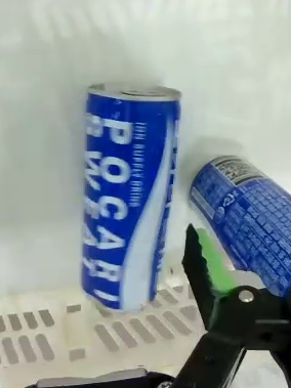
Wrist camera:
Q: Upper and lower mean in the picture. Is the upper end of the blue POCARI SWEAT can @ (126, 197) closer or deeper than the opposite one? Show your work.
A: Ends: upper (134, 84); lower (114, 310)
Axis, lower to upper (right, down, forward): [0.09, -0.92, -0.37]
Result: closer
